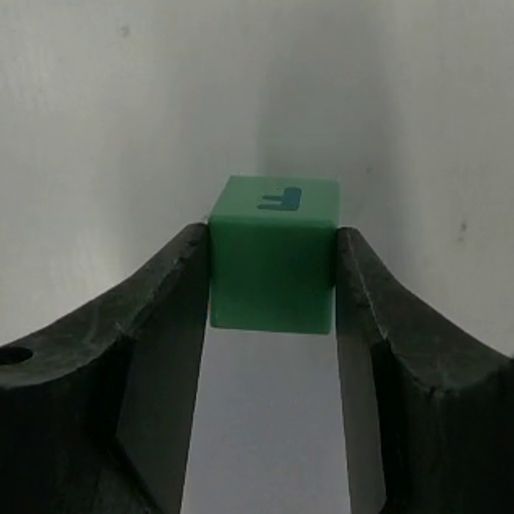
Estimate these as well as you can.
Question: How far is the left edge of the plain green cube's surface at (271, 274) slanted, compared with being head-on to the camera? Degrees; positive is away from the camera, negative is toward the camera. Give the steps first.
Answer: Normal (right, down, forward): (-0.09, 0.46, -0.88)
Result: 5

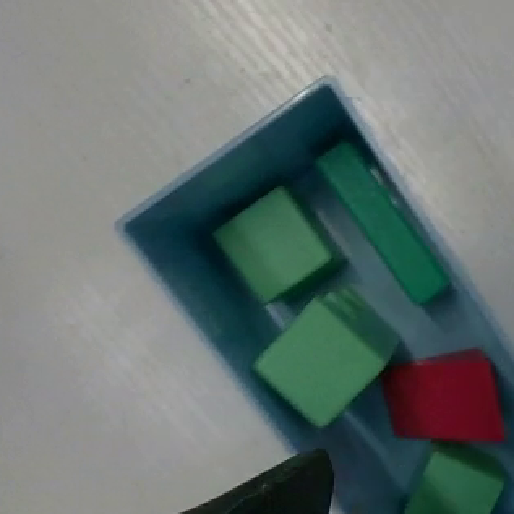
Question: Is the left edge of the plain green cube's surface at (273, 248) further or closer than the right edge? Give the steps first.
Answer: Normal (right, down, forward): (-0.25, -0.02, -0.97)
Result: further

